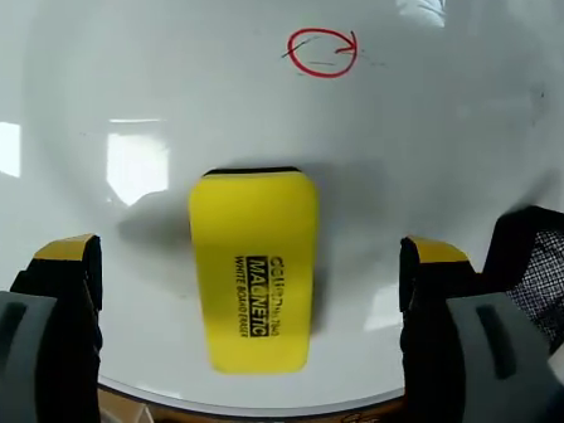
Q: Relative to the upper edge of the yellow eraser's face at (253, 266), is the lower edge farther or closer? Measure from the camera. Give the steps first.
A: Normal (right, down, forward): x=0.09, y=0.27, z=-0.96
Result: Farther.
